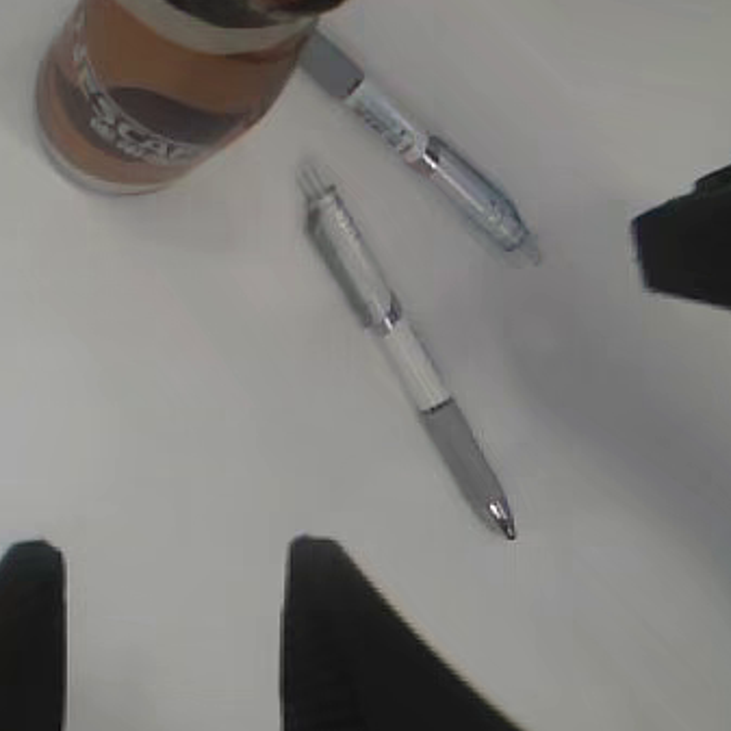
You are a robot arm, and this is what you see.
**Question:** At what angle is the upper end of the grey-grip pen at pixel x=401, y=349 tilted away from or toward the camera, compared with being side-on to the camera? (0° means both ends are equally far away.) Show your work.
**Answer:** Ends: upper x=298, y=167; lower x=512, y=540
Axis, lower to upper (right, down, forward): [-0.48, -0.86, -0.19]
Result: Toward by 12°.

